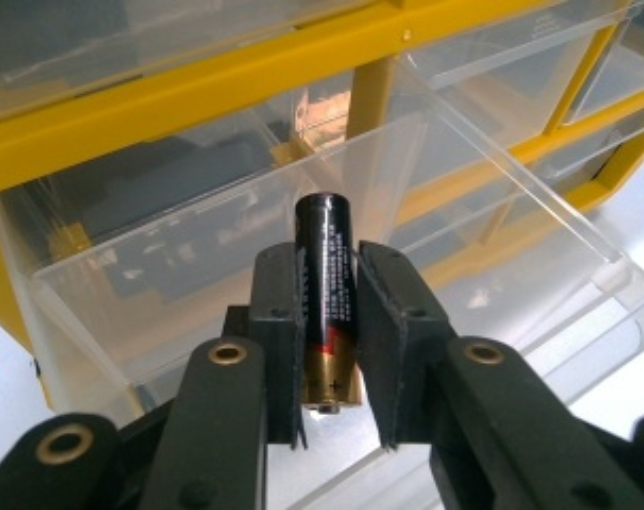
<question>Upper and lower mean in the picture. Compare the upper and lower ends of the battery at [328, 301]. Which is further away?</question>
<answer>Upper</answer>
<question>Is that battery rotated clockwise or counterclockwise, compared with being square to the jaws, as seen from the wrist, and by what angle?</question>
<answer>0°</answer>
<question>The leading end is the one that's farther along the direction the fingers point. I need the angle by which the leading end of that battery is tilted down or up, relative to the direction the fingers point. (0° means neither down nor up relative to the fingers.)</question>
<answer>51° up</answer>
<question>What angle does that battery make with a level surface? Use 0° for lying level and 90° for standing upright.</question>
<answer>14°</answer>
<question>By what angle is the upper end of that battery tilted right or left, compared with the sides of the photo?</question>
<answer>2° left</answer>
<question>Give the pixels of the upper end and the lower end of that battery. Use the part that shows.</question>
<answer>[323, 193] and [333, 413]</answer>
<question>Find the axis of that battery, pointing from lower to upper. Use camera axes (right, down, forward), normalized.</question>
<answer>x=-0.04, y=-0.93, z=0.37</answer>
